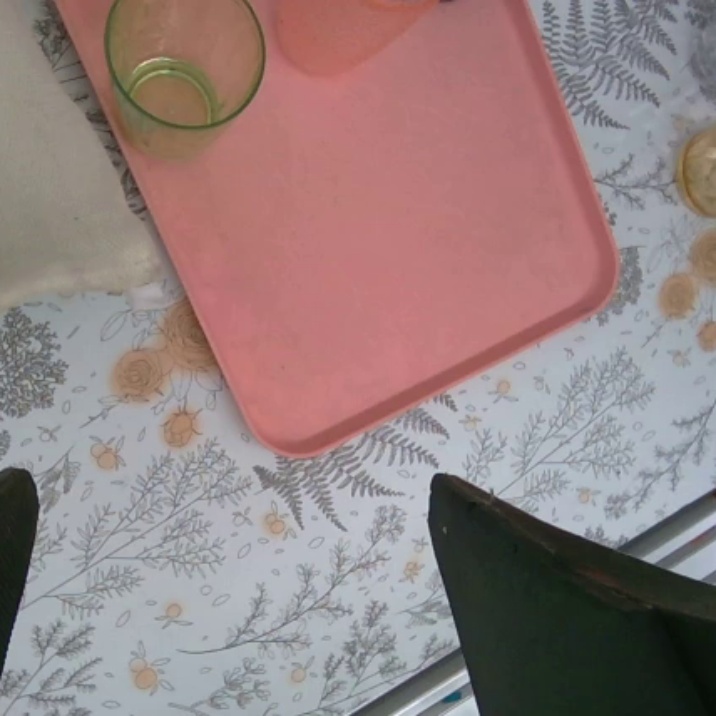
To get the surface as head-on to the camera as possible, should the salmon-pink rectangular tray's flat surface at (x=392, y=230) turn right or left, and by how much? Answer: Turn it 26° left
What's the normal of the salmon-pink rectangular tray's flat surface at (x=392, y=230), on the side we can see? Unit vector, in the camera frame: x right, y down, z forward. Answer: (0.39, -0.02, -0.92)
